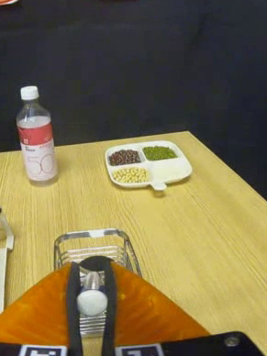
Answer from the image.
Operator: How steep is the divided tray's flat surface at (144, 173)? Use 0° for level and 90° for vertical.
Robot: 1°
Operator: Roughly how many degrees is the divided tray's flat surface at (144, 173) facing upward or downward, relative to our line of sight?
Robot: up by 56°
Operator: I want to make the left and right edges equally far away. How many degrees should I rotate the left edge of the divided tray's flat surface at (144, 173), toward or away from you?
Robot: turn it toward me by 2°
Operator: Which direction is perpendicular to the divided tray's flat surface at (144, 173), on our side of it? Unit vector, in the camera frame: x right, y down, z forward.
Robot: [-0.04, -0.82, -0.57]
